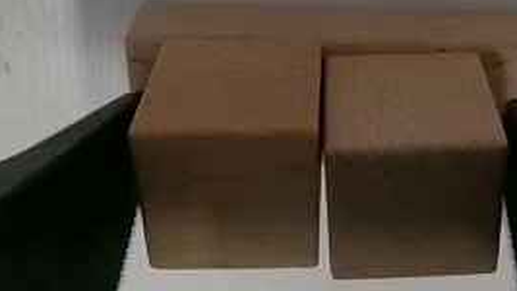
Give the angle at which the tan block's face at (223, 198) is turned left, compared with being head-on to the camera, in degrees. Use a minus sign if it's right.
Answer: 6
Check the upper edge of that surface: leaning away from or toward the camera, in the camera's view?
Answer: toward the camera
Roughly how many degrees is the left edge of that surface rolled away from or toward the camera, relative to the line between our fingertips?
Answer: 4° toward the camera
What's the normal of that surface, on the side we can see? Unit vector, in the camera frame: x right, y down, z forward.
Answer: (-0.05, 0.56, -0.83)
